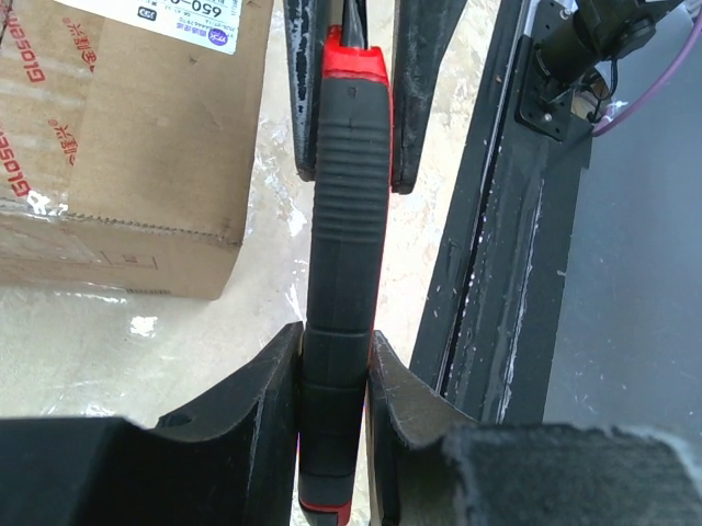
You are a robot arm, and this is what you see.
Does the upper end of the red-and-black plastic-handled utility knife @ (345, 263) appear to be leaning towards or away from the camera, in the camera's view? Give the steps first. Ends: upper (369, 1); lower (322, 524)
Axis, lower to upper (right, down, forward): x=0.09, y=-0.95, z=-0.28
Result: towards
